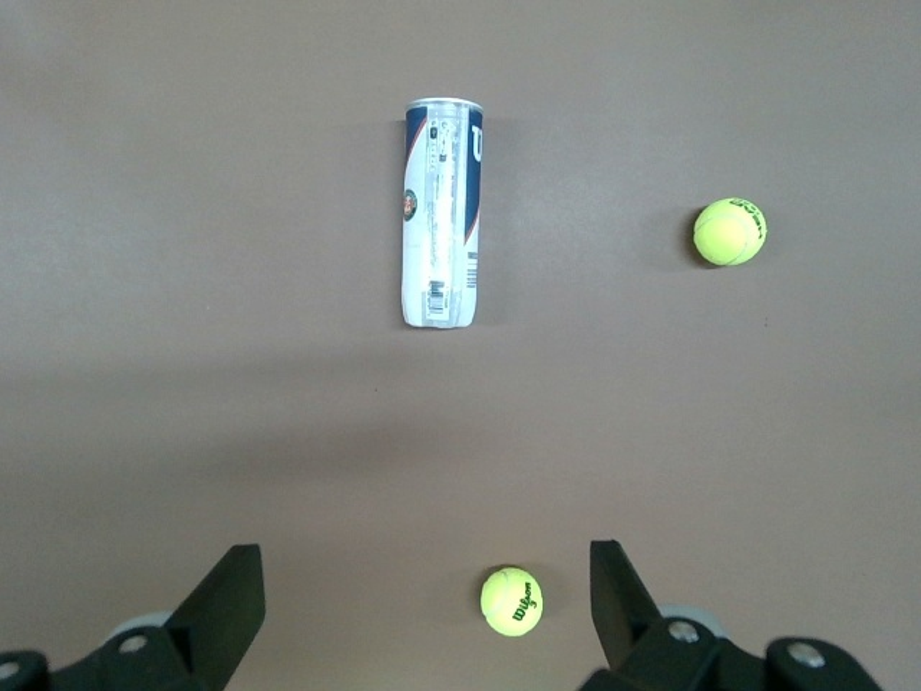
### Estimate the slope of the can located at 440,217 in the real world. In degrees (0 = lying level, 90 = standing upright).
2 deg

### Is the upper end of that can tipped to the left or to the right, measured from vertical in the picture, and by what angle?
right by 2 deg

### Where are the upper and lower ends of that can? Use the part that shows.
443,97 and 437,326

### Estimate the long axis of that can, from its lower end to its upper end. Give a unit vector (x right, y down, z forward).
[0.03, -0.98, -0.17]

